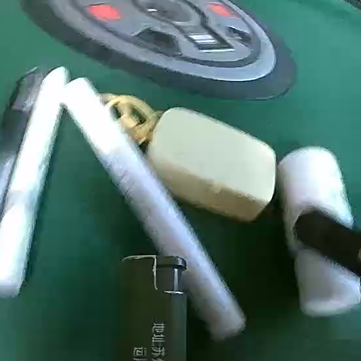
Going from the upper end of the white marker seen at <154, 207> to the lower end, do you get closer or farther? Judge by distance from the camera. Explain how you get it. Ends: lower <237, 333>; upper <67, 85>
Axis, upper to lower (right, down, forward): (0.54, 0.75, -0.39)
Result: closer
